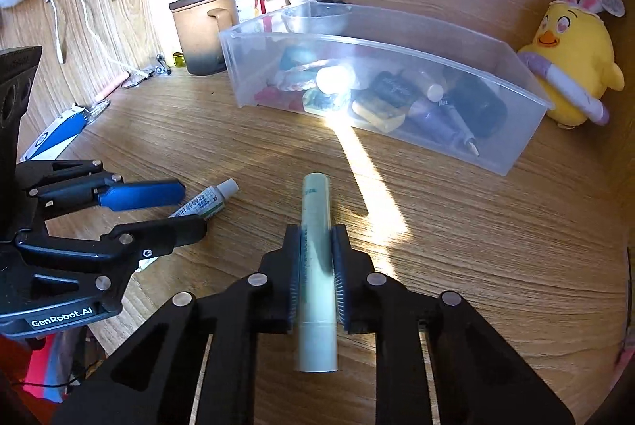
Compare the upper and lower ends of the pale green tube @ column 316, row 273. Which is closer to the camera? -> lower
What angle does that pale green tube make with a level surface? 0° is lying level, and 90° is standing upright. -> 3 degrees
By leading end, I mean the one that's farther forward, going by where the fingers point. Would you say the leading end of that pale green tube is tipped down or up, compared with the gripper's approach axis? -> up
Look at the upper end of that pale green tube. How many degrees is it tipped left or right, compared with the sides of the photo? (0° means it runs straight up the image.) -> left by 1 degree
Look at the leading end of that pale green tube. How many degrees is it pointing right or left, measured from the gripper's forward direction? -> left by 1 degree
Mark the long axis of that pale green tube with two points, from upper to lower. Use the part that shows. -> column 314, row 172 and column 318, row 372
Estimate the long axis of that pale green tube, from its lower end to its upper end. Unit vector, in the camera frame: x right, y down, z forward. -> [-0.02, -0.80, 0.60]
